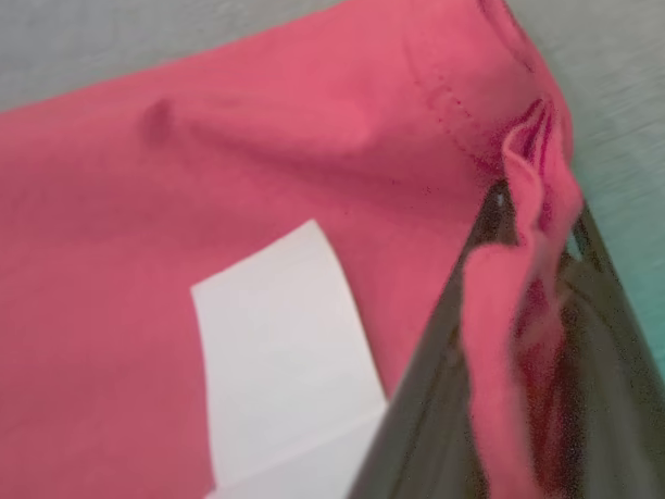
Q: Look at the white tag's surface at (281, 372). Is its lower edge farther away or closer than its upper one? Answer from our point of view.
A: closer
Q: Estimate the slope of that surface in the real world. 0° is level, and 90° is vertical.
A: 7°
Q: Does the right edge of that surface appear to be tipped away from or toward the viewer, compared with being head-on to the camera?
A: toward the viewer
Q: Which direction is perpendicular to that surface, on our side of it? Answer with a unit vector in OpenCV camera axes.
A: [-0.43, -0.34, -0.83]
